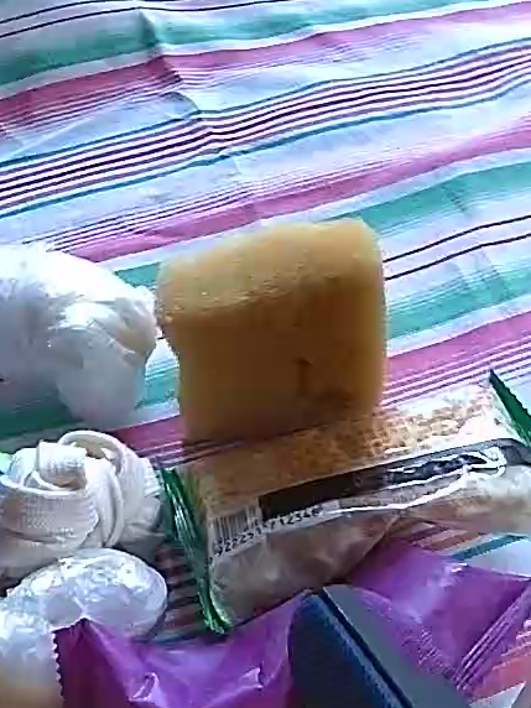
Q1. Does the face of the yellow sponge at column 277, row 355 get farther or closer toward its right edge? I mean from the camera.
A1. Farther.

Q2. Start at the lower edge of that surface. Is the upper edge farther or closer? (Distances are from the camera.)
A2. Closer.

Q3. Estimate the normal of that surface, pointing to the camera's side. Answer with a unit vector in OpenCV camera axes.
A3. x=0.16, y=0.73, z=-0.66

